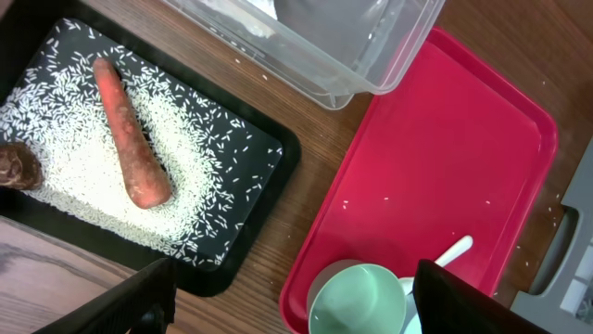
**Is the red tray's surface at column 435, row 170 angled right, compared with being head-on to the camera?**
yes

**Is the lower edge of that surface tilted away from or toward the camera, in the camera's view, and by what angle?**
away from the camera by 6 degrees

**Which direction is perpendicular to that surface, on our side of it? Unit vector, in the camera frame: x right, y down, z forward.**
x=0.27, y=0.07, z=-0.96

